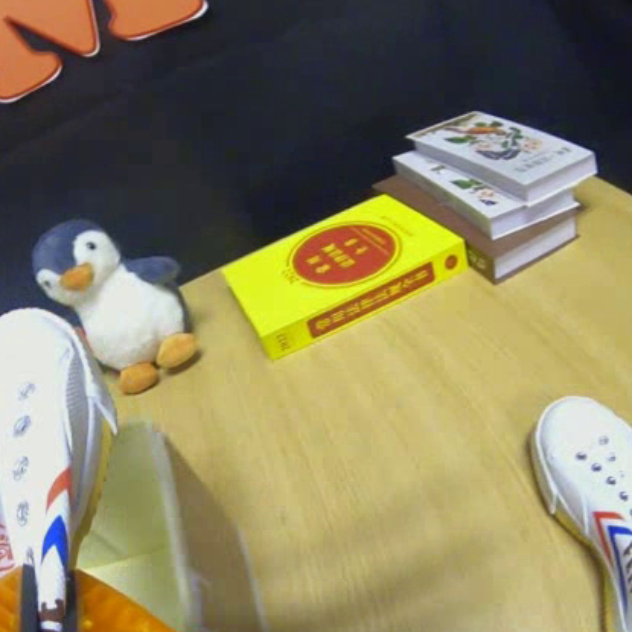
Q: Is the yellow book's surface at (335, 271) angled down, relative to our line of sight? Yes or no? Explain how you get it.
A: Normal (right, down, forward): x=-0.24, y=-0.74, z=-0.63
Result: no
